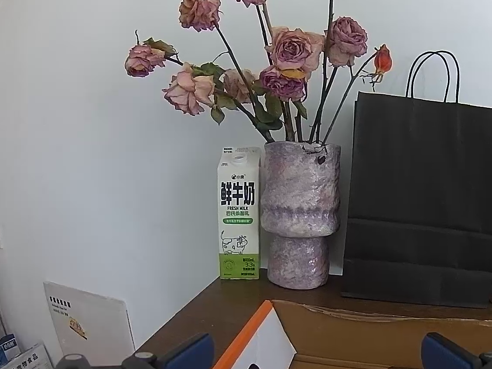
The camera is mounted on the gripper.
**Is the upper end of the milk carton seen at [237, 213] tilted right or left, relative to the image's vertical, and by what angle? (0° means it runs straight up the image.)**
0 degrees.

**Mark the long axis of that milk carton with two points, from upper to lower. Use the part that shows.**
[239, 147] and [238, 279]

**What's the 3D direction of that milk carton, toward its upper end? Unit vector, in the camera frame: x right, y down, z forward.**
(0.02, -1.00, -0.06)

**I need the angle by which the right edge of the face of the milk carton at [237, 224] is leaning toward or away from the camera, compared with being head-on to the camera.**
Toward the camera by 8 degrees.

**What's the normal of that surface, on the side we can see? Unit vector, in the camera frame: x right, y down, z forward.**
(-0.12, 0.06, -0.99)

